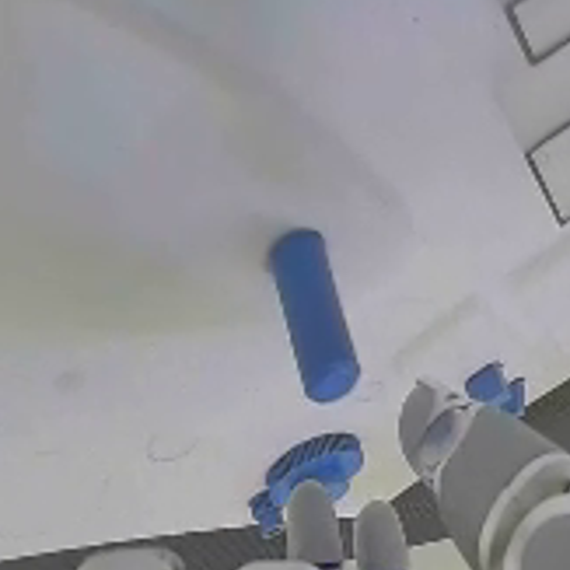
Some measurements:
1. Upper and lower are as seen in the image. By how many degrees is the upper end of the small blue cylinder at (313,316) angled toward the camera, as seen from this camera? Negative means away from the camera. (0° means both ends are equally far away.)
-37
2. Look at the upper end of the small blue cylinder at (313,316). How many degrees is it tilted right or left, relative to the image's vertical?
left by 16°
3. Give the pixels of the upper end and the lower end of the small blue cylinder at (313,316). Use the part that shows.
(289,231) and (338,398)
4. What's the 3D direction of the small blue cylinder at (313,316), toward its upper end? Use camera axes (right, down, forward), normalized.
[-0.25, -0.73, 0.64]
